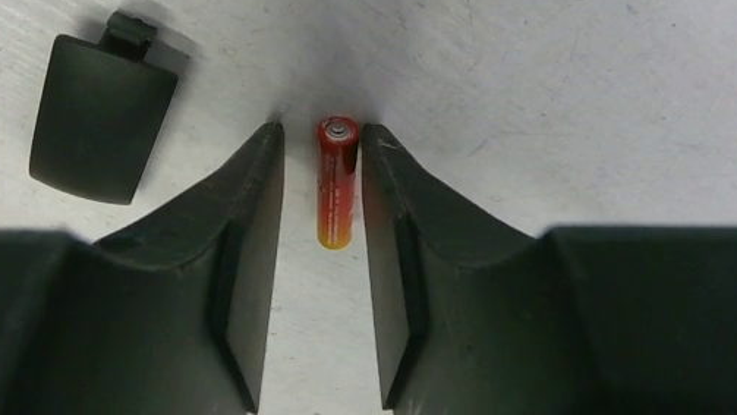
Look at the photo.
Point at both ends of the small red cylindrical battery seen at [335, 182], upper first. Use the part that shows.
[337, 118] and [334, 248]
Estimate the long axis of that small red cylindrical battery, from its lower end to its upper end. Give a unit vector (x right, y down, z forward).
(0.06, -0.70, -0.71)
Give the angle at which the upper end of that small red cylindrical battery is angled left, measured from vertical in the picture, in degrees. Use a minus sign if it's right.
-2
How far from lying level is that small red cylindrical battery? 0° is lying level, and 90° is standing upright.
6°
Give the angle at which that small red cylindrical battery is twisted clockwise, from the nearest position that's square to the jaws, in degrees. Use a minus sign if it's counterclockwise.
1
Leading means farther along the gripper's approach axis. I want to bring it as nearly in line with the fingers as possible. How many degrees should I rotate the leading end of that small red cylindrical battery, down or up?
Turn it 72° down
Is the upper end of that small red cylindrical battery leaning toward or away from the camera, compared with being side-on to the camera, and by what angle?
44° toward the camera
